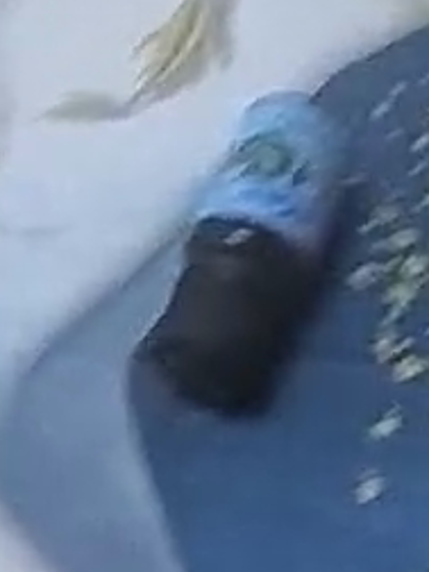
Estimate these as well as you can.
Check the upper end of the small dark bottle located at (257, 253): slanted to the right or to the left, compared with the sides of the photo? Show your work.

Ends: upper (306, 97); lower (206, 409)
Result: right

